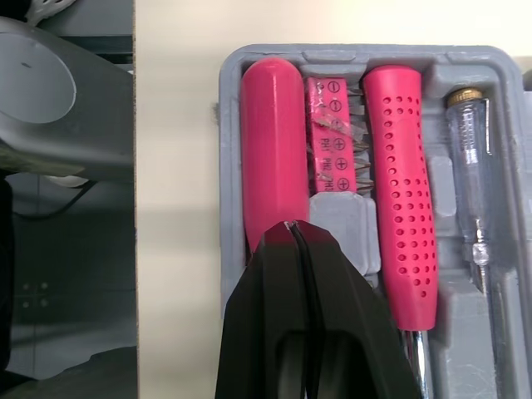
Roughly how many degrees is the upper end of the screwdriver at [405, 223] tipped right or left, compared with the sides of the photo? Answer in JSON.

{"direction": "left", "degrees": 5}

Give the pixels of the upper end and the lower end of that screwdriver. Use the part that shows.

[391, 64] and [419, 397]

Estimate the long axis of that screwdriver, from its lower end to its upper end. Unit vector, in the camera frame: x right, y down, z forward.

[-0.04, -0.99, 0.11]

